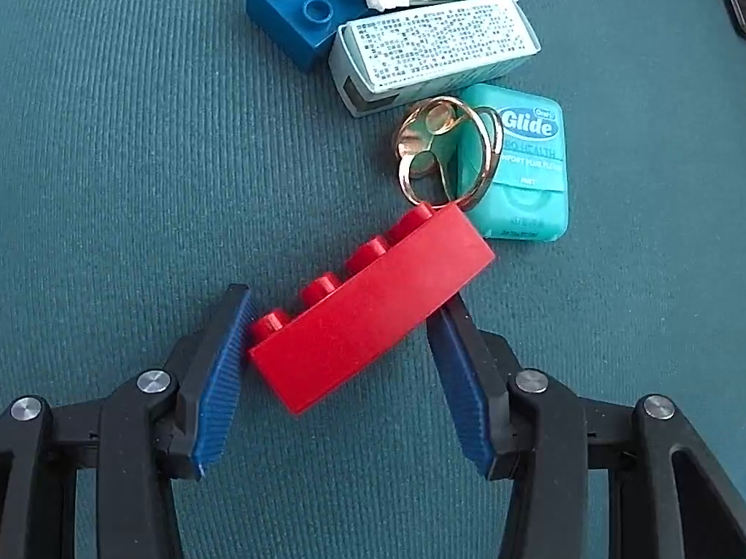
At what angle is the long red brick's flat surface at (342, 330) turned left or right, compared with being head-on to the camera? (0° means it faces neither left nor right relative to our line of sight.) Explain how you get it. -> Normal (right, down, forward): [0.17, 0.00, -0.99]
Result: 6° right
